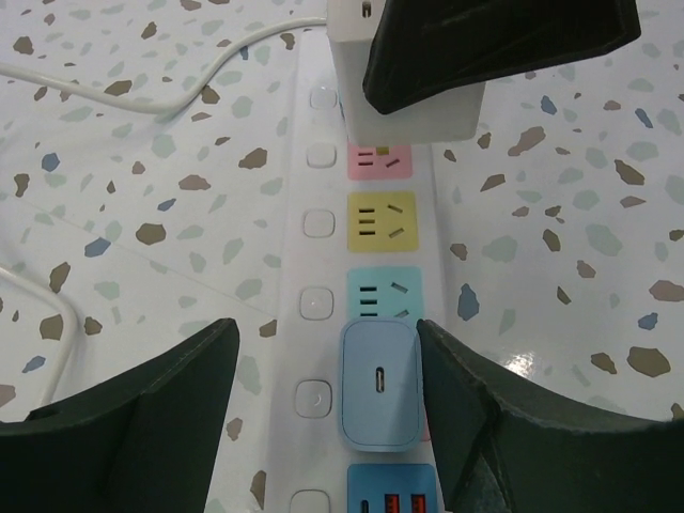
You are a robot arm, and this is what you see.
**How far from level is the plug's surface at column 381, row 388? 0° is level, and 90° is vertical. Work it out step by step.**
Normal (right, down, forward): [-0.02, -0.43, -0.90]
Up: [-0.08, -0.42, -0.91]
Result: 3°

